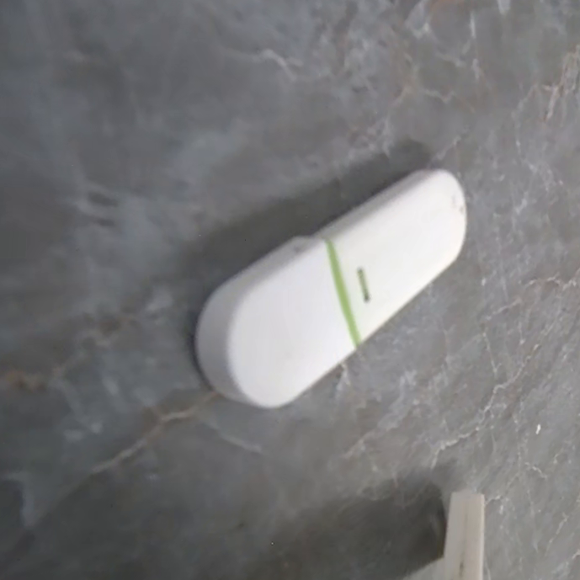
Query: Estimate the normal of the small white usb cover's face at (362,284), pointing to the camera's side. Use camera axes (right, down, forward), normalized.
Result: x=0.68, y=0.10, z=-0.72
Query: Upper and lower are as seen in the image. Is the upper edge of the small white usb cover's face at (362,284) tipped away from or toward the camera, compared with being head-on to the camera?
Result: toward
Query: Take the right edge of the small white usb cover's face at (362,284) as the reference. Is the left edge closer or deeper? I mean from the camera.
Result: closer
